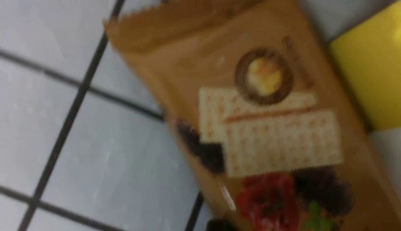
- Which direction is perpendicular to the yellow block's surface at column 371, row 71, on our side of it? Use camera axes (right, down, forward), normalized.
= [-0.80, 0.40, -0.44]
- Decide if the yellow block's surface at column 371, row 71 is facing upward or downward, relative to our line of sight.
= downward
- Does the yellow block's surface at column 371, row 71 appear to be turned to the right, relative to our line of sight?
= no
